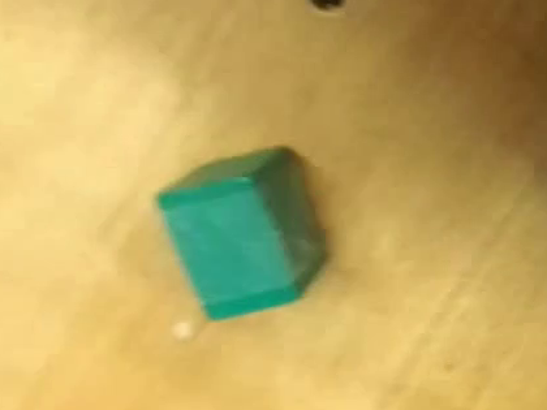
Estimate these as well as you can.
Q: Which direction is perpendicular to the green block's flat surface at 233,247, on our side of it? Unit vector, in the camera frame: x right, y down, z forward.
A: x=-0.20, y=0.26, z=-0.94
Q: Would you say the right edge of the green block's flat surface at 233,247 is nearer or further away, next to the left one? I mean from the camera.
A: Nearer
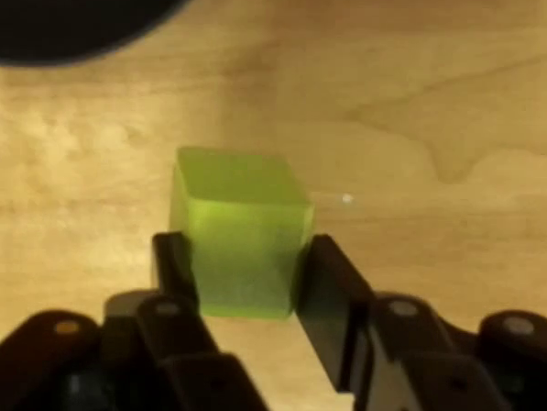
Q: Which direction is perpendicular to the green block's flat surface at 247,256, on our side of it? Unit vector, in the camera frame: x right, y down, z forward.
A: x=0.22, y=0.30, z=-0.93
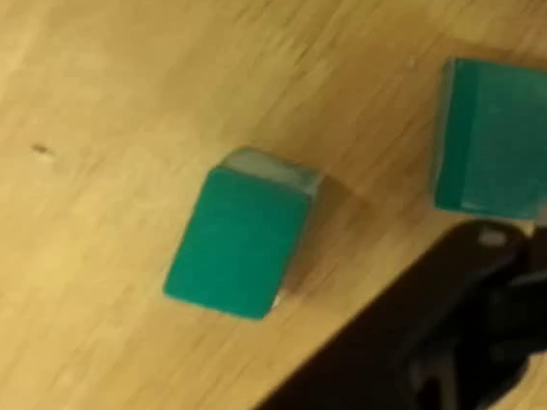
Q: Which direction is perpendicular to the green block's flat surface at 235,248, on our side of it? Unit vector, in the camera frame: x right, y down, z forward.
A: x=-0.15, y=0.22, z=-0.96
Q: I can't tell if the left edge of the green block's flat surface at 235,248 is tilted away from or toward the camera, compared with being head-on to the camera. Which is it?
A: Away from the camera
